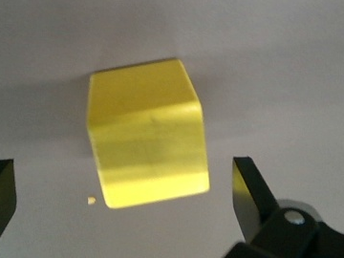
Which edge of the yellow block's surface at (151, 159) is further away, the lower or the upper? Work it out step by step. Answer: Normal (right, down, forward): x=0.12, y=0.53, z=-0.84
Result: Lower
